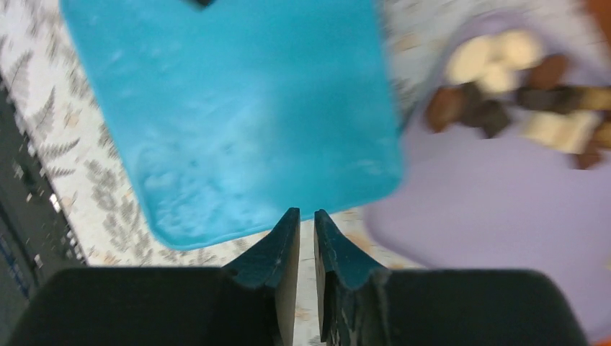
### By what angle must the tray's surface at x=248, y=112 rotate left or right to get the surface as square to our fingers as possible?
Turn it 7 degrees left

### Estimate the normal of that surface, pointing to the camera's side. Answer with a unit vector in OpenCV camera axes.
[0.08, 0.20, -0.98]

